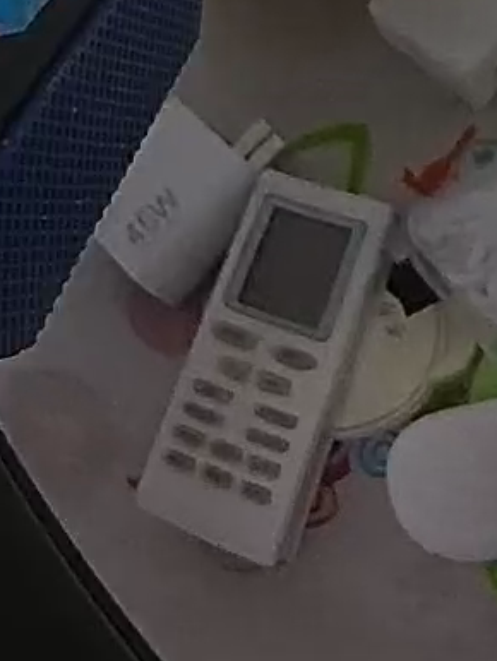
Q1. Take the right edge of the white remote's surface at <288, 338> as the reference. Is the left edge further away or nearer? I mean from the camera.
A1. Further away

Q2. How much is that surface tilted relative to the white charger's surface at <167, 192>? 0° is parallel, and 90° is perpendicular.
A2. 1 deg

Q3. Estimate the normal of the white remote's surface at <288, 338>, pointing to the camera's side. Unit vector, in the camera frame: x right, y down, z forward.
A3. (-0.35, -0.21, -0.91)

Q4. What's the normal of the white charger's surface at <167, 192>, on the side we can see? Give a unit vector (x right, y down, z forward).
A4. (-0.36, -0.20, -0.91)

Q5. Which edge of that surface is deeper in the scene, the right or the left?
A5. Left

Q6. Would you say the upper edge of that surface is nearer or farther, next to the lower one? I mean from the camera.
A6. Farther

